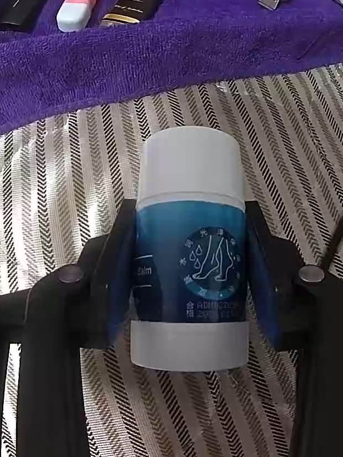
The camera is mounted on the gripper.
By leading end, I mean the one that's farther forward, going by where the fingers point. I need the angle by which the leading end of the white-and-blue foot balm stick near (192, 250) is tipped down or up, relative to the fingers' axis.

49° up

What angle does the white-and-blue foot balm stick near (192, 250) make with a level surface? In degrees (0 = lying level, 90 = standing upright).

8°

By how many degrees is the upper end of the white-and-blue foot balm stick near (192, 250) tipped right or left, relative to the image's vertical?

3° left

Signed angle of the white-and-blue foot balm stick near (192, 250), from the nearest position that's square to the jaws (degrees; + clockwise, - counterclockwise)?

-4

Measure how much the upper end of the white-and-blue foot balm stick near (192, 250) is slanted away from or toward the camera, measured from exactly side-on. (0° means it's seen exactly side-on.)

5° away

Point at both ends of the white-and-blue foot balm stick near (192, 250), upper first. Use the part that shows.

(186, 127) and (198, 371)

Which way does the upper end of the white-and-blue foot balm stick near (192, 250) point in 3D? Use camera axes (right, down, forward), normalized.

[-0.03, -0.99, 0.14]

